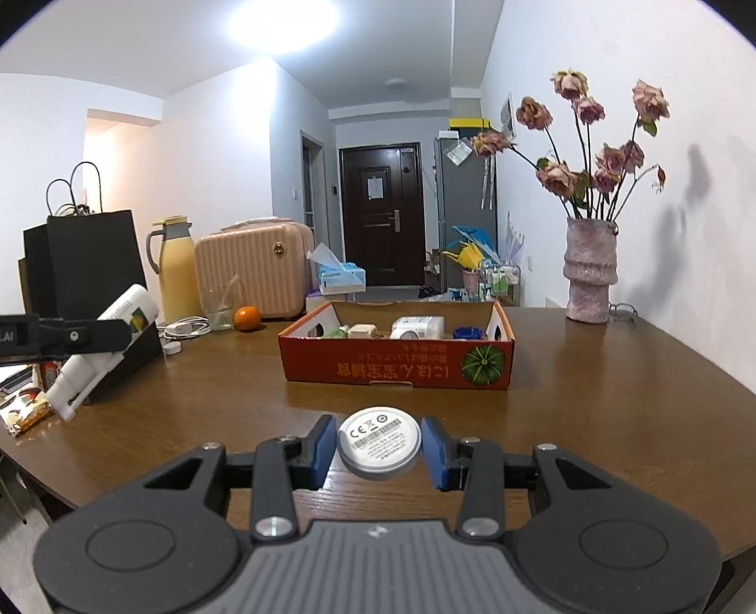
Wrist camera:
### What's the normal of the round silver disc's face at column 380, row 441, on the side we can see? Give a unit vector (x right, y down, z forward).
[-0.02, -0.84, -0.54]

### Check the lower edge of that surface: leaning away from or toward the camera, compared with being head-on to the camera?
Toward.

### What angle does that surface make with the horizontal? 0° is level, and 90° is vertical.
19 deg.

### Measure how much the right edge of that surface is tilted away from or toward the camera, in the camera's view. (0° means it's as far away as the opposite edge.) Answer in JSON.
{"direction": "toward", "degrees": 1}

